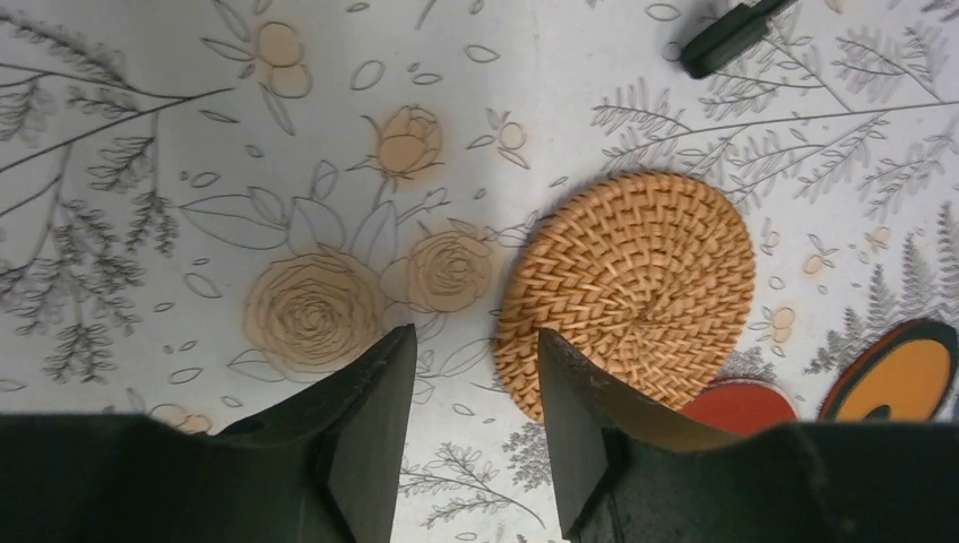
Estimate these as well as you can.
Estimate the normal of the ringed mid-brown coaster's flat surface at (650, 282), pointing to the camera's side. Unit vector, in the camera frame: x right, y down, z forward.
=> [0.27, 0.31, -0.91]
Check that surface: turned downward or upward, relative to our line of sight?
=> downward
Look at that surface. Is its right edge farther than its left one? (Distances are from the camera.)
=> yes
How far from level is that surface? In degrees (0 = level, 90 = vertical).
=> 1°
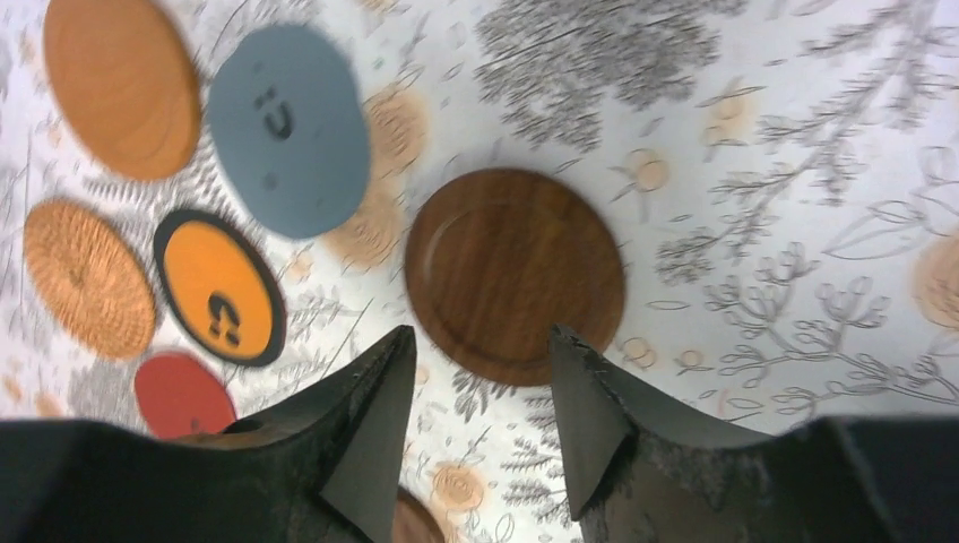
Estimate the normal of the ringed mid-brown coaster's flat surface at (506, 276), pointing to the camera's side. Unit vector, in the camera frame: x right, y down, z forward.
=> [-0.35, 0.33, -0.88]
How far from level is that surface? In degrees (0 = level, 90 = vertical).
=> 1°
